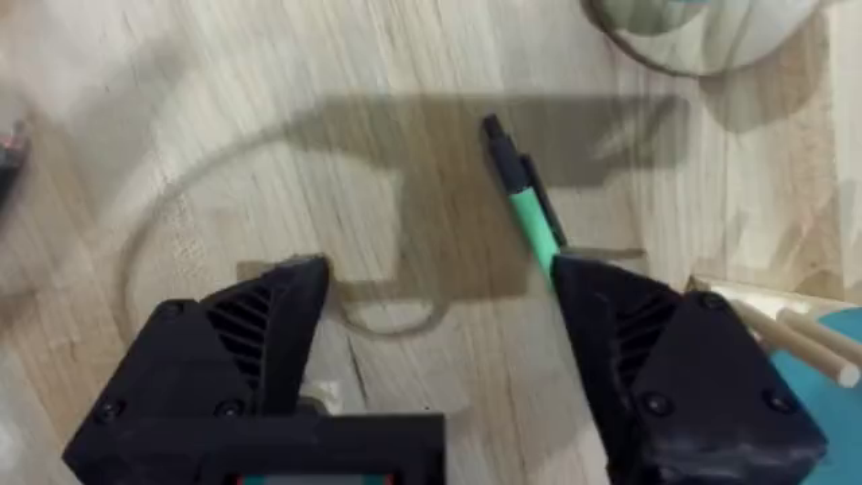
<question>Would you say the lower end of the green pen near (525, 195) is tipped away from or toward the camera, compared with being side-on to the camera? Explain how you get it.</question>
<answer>Ends: lower (563, 273); upper (488, 116)
Axis, upper to lower (right, down, forward): (0.46, 0.86, 0.23)
Result: Away from the camera</answer>
